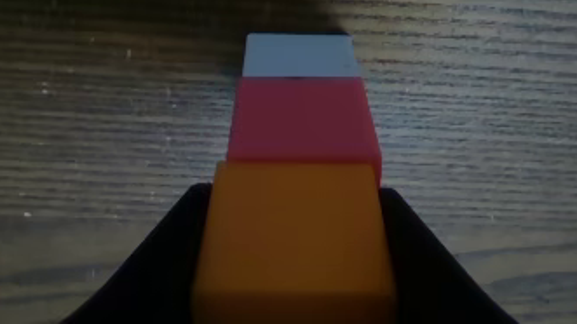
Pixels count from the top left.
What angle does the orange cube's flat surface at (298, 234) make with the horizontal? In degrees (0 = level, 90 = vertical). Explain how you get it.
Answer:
Normal (right, down, forward): (0.00, -0.71, -0.71)
Up: (0.02, 0.58, -0.81)
Result: 81 degrees
